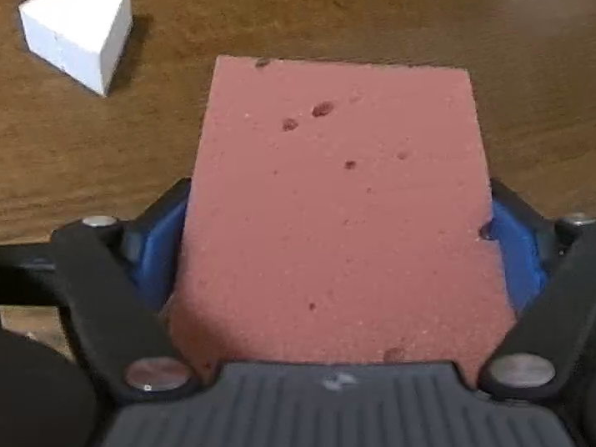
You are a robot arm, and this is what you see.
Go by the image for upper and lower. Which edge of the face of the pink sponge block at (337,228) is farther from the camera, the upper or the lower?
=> upper
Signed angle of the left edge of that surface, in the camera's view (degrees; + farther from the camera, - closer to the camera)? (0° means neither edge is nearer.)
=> -6
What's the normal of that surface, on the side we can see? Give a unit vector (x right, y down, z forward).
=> [0.03, -0.55, -0.83]
